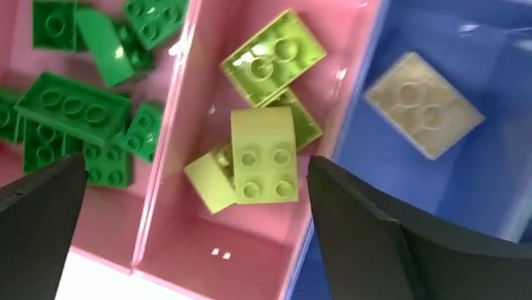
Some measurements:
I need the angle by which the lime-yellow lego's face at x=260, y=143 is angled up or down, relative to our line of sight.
down by 1 degree

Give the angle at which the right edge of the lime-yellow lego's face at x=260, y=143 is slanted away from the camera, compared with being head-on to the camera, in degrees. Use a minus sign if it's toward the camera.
-2

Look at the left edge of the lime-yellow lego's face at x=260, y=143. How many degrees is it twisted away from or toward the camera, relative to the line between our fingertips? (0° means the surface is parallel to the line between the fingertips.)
away from the camera by 9 degrees

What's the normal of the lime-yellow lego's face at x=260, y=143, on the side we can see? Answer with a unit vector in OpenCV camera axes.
(-0.02, 0.03, -1.00)

